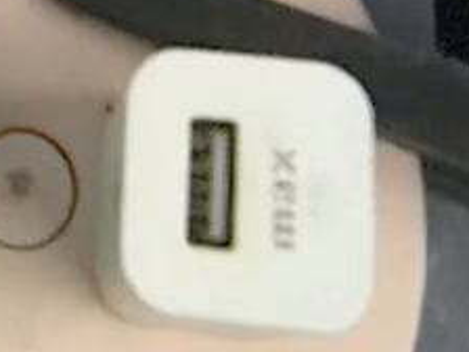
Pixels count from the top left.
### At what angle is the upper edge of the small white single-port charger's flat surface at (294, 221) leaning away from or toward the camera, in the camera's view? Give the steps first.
Normal (right, down, forward): x=0.20, y=-0.13, z=-0.97
Result: 6° away from the camera

